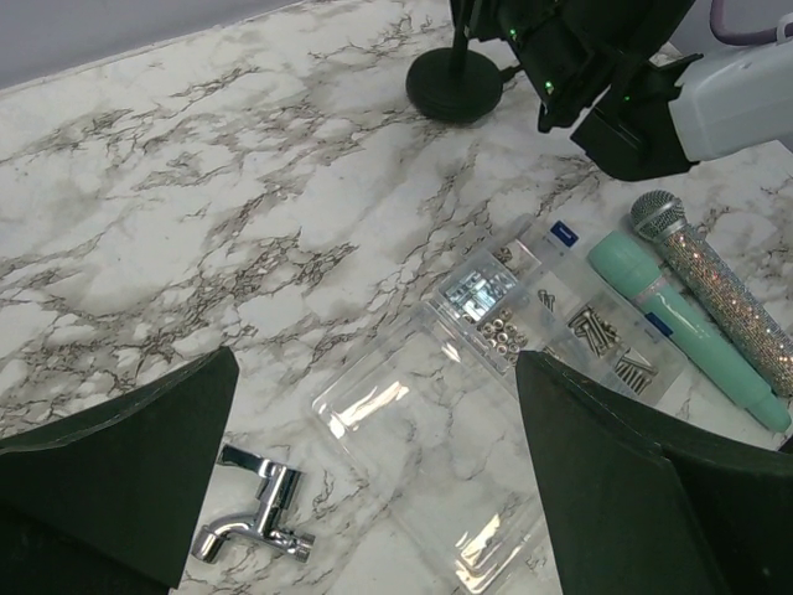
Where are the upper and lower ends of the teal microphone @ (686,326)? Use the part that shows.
(603,240) and (785,429)
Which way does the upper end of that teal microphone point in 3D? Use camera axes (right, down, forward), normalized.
(-0.65, -0.74, 0.16)
